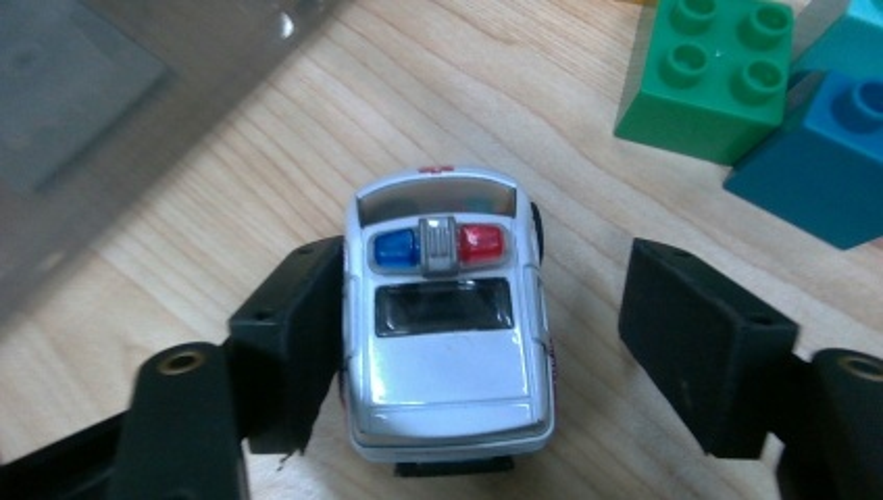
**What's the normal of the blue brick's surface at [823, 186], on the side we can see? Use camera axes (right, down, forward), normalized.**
[-0.56, 0.79, -0.25]

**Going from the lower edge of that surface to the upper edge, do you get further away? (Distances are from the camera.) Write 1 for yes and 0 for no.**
0

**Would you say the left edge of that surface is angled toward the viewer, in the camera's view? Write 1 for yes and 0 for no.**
0

